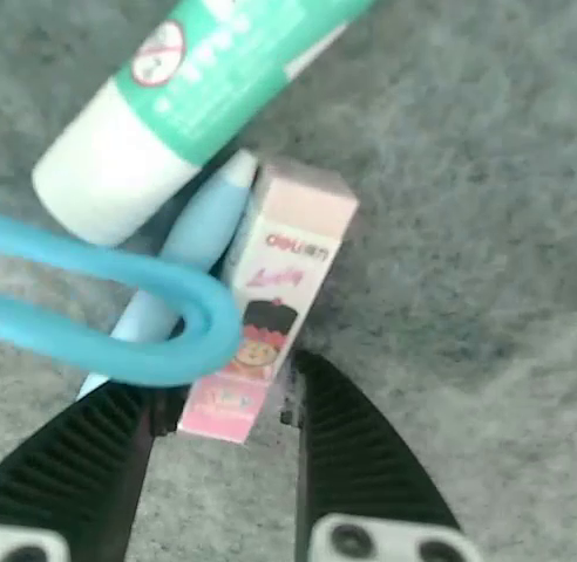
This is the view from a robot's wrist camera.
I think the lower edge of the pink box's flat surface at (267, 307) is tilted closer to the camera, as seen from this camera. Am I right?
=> no
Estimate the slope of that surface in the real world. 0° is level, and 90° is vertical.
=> 2°
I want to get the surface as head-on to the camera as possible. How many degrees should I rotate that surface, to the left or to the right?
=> turn it to the left by 5°
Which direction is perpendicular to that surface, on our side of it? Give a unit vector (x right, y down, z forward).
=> [0.11, 0.53, -0.84]
